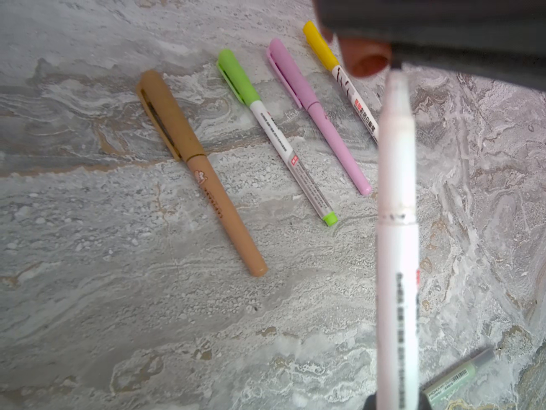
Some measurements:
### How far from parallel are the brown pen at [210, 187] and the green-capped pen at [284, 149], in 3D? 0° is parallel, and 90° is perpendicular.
5°.

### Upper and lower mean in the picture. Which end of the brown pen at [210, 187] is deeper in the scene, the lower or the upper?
The upper end.

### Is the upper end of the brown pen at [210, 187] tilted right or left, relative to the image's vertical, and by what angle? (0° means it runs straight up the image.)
Left by 31°.

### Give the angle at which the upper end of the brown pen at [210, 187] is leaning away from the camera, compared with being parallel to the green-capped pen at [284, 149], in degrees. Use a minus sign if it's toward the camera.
1

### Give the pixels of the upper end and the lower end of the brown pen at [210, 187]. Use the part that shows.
[142, 71] and [262, 274]

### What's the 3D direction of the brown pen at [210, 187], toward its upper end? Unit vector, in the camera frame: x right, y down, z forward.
(-0.47, -0.84, 0.28)

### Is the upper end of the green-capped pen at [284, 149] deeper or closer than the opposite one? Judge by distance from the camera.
Deeper.

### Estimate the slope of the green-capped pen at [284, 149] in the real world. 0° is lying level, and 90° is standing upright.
2°.

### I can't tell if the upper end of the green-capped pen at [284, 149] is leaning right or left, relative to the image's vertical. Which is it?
Left.

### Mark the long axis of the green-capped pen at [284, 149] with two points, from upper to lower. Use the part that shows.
[219, 52] and [334, 224]

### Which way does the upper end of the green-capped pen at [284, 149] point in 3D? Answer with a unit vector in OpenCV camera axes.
(-0.54, -0.81, 0.24)

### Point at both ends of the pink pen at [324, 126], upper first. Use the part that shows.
[268, 42] and [369, 193]

